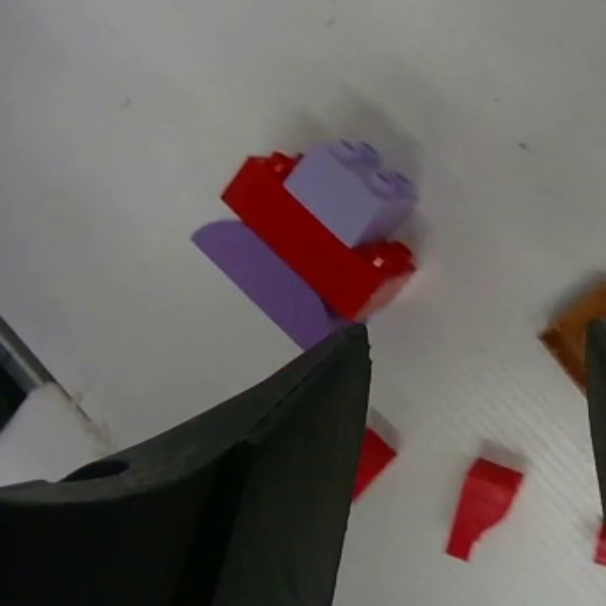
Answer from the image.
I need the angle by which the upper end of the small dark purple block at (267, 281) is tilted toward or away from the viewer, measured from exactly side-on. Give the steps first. Ends: upper (208, 221); lower (323, 338)
Axis, lower to upper (right, down, forward): (-0.67, -0.69, 0.28)
Result: Away from the viewer by 19°
